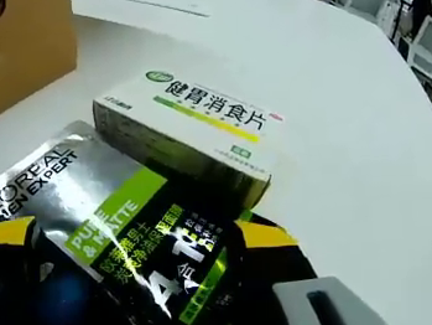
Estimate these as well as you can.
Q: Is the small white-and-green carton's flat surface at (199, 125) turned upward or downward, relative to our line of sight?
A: up
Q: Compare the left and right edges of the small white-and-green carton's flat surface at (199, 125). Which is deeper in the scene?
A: right
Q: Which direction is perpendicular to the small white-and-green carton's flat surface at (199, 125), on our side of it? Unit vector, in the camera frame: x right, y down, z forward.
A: (0.22, -0.65, -0.73)
